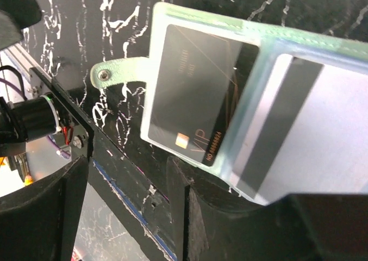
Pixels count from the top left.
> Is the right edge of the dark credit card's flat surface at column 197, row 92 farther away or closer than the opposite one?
Closer
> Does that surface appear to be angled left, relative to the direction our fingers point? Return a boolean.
True
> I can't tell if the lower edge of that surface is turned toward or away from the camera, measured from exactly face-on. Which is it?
Away from the camera
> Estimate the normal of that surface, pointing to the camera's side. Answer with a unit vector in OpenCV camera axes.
[-0.44, 0.41, -0.80]
